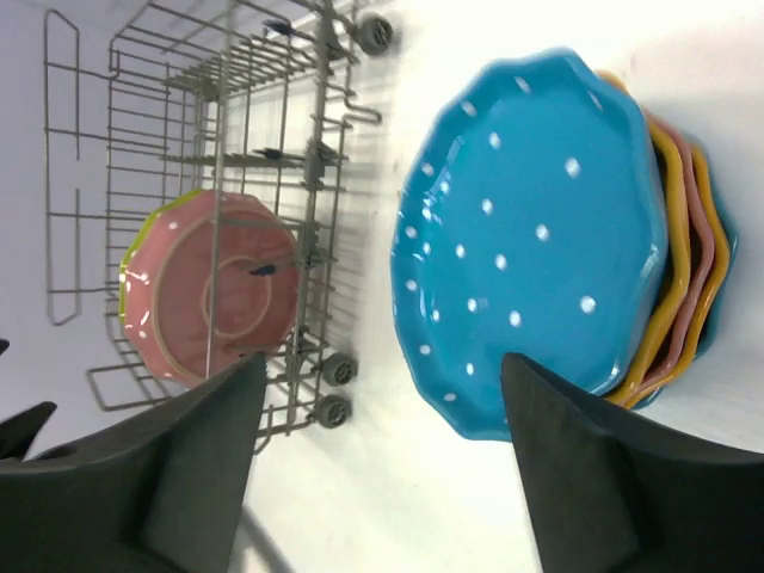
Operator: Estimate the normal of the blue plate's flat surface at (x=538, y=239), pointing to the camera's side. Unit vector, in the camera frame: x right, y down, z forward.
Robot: [-0.90, -0.04, -0.44]
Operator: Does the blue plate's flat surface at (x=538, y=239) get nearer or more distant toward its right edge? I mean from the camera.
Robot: nearer
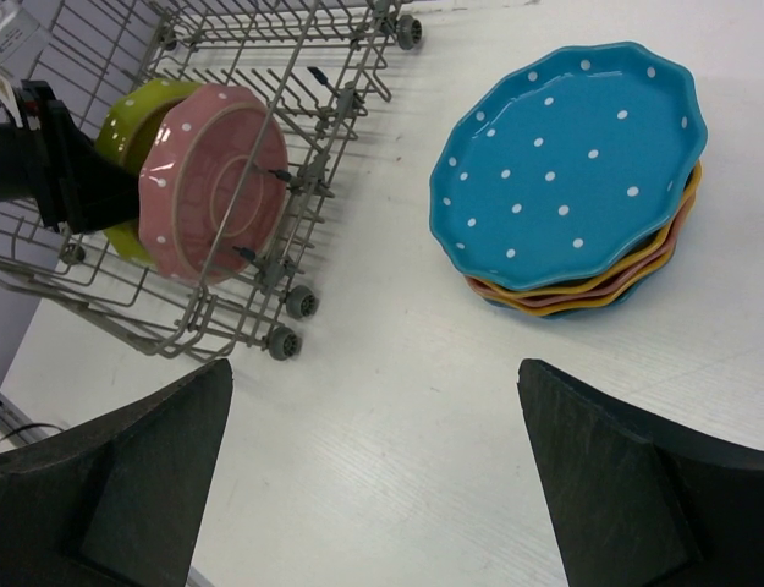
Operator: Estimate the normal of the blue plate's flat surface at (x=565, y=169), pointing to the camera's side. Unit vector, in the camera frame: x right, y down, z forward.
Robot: [-0.62, -0.32, -0.71]
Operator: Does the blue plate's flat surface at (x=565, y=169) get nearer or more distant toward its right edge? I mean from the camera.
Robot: nearer
